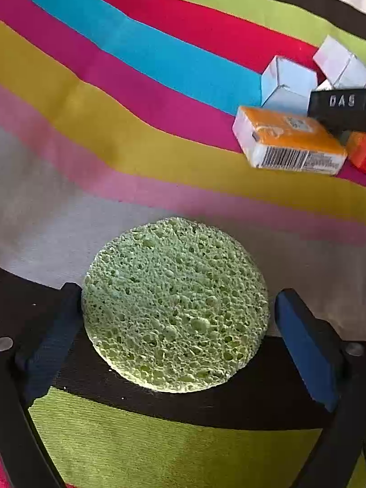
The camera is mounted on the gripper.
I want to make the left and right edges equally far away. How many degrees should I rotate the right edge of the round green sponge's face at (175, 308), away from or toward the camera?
turn it toward the camera by 1 degree
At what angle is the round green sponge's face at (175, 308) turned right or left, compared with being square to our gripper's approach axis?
right by 1 degree
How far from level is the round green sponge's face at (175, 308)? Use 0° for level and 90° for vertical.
14 degrees
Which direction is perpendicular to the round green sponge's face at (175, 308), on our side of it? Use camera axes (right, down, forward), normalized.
x=0.04, y=-0.31, z=-0.95
